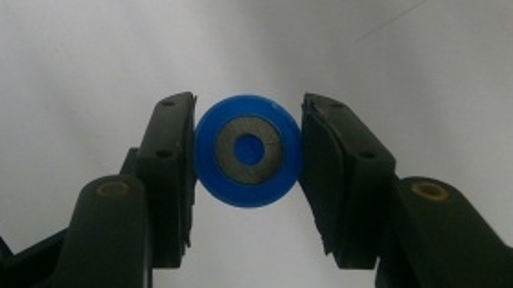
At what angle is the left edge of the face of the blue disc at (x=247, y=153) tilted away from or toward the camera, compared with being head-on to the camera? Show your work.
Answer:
Normal (right, down, forward): (0.11, 0.06, -0.99)
Result: 5 deg toward the camera
